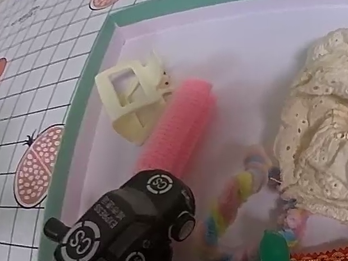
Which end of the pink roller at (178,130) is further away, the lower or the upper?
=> The upper end
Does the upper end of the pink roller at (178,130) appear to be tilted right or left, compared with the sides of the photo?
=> Right
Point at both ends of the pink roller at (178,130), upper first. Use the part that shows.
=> (207,81) and (152,180)
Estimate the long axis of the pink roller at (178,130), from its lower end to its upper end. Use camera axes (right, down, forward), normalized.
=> (0.47, -0.83, 0.31)
